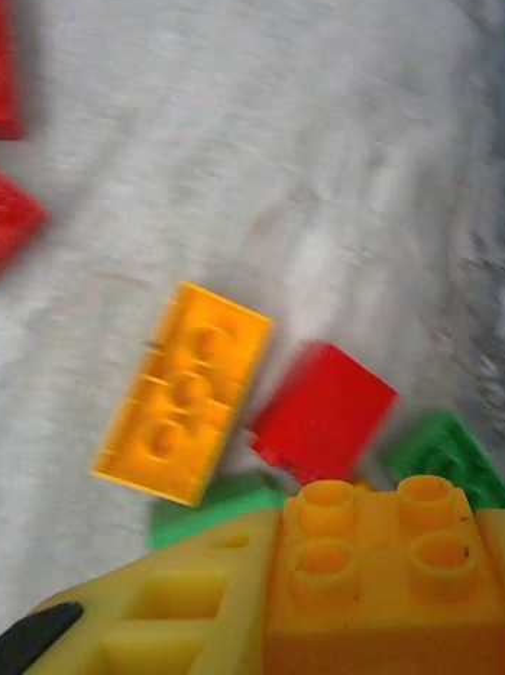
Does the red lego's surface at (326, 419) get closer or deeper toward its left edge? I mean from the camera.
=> closer
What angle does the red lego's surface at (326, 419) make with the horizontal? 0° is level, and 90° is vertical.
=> 1 degree
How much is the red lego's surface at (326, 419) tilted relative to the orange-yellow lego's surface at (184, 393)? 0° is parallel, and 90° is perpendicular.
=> 2 degrees
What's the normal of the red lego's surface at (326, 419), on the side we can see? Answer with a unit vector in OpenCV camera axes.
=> x=0.15, y=0.01, z=-0.99
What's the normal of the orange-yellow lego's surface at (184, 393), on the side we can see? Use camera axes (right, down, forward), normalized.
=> x=0.13, y=-0.01, z=-0.99
